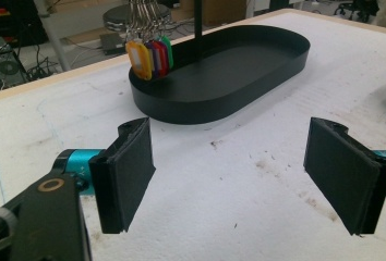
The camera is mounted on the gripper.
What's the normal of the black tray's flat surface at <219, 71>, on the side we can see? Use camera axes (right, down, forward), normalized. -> (-0.04, -0.75, -0.65)
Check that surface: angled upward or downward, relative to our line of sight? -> Upward.
